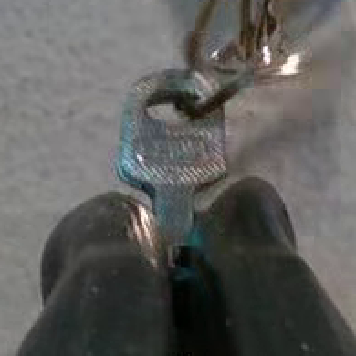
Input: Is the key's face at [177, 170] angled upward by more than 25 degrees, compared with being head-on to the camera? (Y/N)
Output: Y
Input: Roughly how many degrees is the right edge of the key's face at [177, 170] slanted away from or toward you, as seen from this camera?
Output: 4 degrees away
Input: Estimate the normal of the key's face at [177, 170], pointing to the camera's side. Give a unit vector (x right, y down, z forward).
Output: (0.05, -0.62, -0.78)
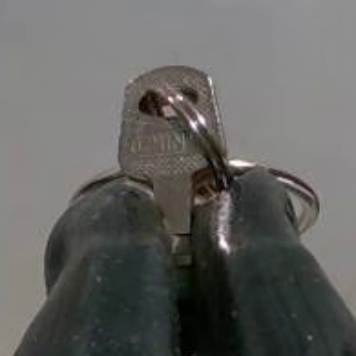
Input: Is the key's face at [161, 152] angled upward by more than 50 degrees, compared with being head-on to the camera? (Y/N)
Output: N
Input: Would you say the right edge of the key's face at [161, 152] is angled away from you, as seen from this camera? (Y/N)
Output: N
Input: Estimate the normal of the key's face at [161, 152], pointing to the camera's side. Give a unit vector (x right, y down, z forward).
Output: (-0.15, -0.47, -0.87)
